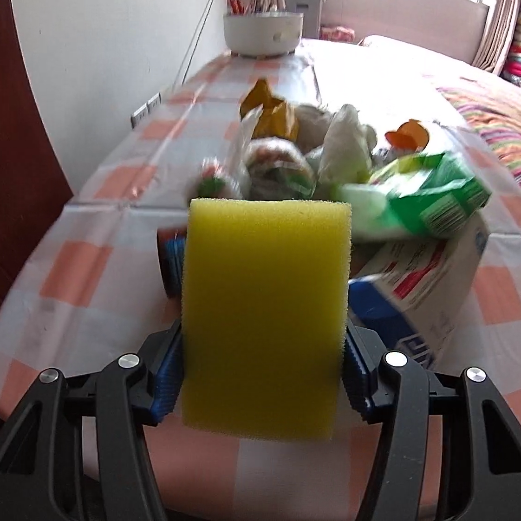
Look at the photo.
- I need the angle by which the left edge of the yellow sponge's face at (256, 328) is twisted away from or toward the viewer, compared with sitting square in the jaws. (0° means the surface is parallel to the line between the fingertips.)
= 8 degrees away.
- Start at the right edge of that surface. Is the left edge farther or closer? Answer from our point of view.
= Farther.
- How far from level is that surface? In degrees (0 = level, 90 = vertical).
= 35 degrees.
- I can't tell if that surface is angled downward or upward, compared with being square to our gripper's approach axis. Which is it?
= Up.
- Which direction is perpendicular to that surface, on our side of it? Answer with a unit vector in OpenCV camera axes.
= (-0.13, -0.06, -0.99)
